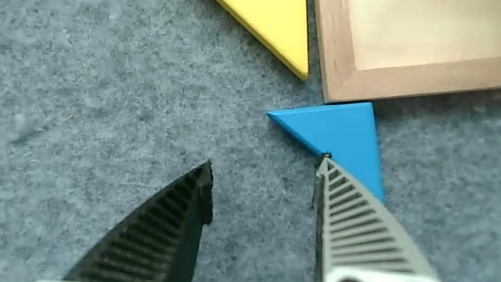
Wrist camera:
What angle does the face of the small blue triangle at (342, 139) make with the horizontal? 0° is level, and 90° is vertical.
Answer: 3°.
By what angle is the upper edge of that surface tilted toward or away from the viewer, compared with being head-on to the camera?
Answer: 2° toward the viewer.
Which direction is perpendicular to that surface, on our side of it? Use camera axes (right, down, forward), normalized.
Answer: x=-0.05, y=0.05, z=-1.00
